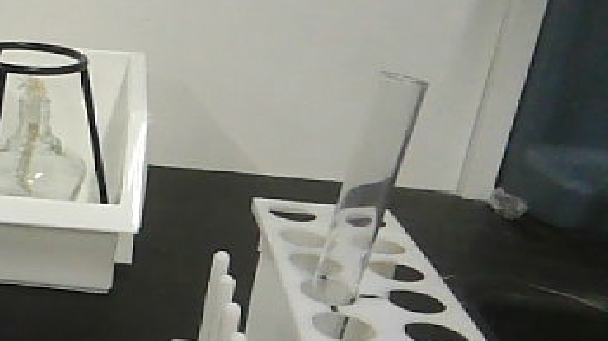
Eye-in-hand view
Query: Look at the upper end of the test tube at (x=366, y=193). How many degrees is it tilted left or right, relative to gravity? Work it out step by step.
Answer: Ends: upper (x=406, y=75); lower (x=328, y=304)
Axis, lower to upper (right, down, forward): x=0.24, y=-0.91, z=-0.35
Up: x=0.17, y=-0.94, z=-0.30
Result: right by 4 degrees
